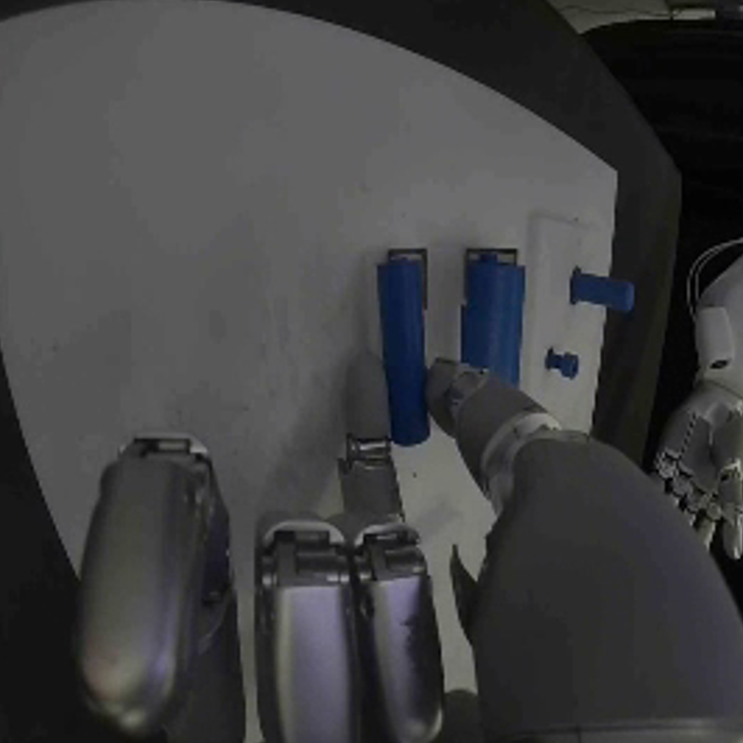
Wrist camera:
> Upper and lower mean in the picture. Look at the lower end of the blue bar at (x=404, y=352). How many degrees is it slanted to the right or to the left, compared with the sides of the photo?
To the right by 2 degrees.
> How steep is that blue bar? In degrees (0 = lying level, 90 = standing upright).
1 degree.
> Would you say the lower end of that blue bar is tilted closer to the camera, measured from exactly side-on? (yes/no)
No.
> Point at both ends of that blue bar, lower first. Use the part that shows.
(x=408, y=445) and (x=400, y=257)
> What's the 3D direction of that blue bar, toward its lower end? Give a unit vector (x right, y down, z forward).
x=0.09, y=0.96, z=0.26
